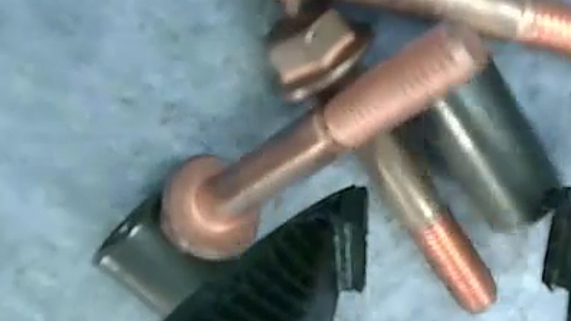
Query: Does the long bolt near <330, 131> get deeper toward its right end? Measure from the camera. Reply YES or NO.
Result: NO
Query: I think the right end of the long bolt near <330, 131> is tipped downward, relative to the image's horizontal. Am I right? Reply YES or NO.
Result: NO
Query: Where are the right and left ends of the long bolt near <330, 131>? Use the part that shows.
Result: <478, 36> and <167, 236>
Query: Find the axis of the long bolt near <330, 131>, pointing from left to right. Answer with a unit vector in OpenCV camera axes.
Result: [0.62, -0.40, -0.67]
